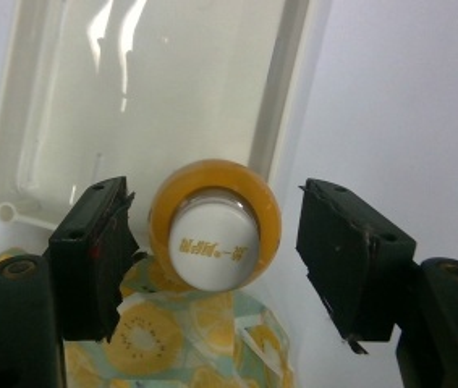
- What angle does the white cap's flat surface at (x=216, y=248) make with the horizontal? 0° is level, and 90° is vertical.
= 5°
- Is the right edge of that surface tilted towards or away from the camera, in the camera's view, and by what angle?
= away from the camera by 3°
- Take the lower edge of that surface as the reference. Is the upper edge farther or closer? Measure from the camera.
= closer
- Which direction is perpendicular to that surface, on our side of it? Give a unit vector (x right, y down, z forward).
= (0.09, 0.14, -0.99)
